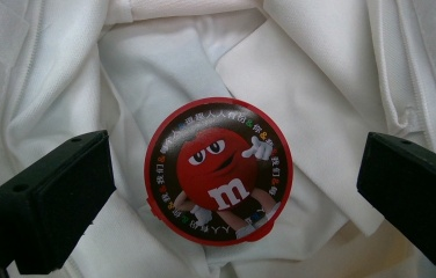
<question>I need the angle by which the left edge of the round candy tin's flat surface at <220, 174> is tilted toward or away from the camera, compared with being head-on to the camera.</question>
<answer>0°</answer>
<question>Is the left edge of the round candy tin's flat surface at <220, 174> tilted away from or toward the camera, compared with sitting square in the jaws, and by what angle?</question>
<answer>1° away from the camera</answer>
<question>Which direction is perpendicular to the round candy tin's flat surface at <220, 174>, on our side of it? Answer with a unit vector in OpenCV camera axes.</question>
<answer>(-0.02, 0.00, -1.00)</answer>
